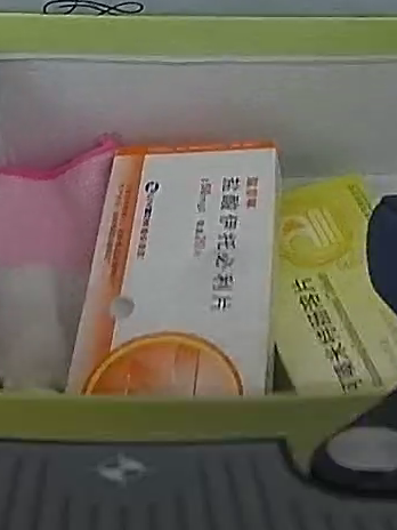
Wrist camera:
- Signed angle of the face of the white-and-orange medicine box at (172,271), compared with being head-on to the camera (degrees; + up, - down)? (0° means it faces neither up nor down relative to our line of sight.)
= 35
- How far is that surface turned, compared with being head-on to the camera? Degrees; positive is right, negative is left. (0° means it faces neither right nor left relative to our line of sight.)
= -13
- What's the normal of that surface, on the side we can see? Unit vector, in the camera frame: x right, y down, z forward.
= (-0.17, -0.57, -0.80)
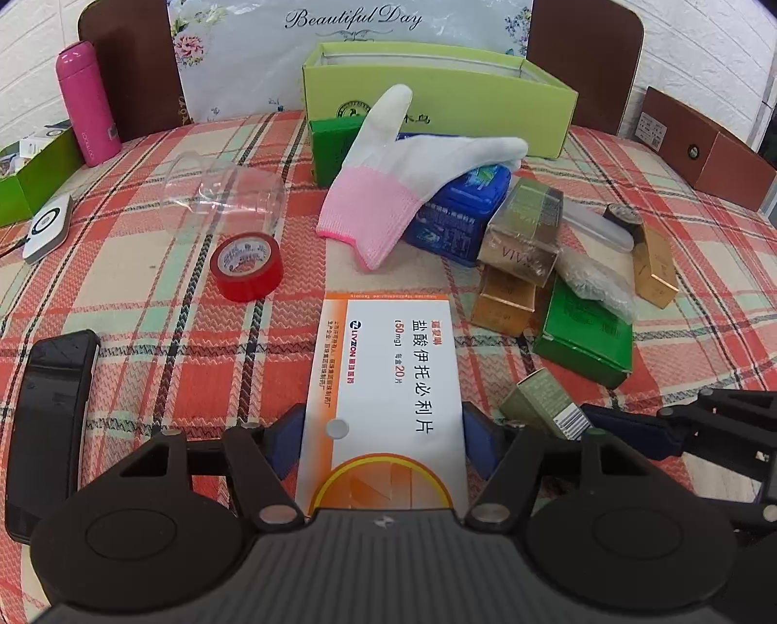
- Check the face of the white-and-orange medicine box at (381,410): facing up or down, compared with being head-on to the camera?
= up
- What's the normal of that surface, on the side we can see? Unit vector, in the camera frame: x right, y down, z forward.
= (-0.02, -0.64, -0.76)
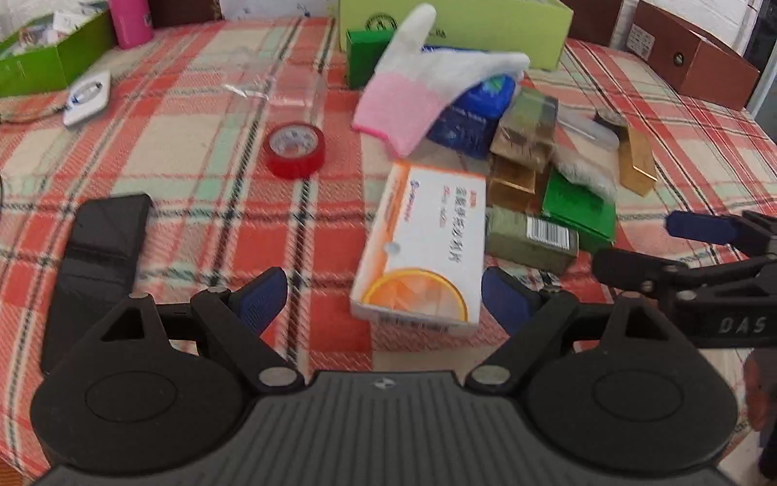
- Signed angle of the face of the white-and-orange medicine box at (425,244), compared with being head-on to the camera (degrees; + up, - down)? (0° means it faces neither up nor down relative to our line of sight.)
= 36
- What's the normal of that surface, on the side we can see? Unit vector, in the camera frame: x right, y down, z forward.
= (0.05, -0.59, -0.81)
